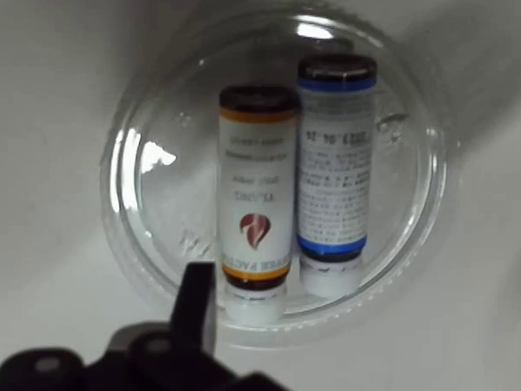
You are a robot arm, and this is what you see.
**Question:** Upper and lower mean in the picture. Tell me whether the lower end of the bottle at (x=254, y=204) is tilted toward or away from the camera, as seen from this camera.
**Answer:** away from the camera

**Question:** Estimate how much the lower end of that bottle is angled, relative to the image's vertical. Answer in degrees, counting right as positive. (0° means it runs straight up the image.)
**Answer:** 0

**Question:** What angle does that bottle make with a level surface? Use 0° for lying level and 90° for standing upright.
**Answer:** 0°

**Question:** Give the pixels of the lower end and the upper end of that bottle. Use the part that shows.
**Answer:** (x=254, y=323) and (x=254, y=85)

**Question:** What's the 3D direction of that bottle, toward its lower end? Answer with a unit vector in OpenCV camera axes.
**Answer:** [-0.01, 0.93, 0.38]

